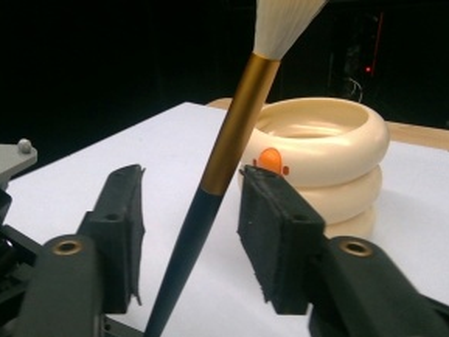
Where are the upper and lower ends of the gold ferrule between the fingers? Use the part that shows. (266,57) and (211,194)
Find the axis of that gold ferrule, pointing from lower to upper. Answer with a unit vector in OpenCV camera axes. (0.33, -0.84, -0.44)
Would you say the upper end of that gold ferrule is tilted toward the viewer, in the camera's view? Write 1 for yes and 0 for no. 1
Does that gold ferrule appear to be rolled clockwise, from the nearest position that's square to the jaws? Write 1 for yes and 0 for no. 1
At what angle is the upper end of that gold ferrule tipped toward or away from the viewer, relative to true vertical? Away from the viewer by 1 degree
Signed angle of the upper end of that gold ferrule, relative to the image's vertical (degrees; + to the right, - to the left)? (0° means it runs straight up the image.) 22
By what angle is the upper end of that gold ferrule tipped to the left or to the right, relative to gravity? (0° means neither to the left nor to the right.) To the right by 24 degrees
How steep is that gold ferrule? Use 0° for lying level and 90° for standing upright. 66 degrees
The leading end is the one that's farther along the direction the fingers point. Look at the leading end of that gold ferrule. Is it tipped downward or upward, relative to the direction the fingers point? Downward
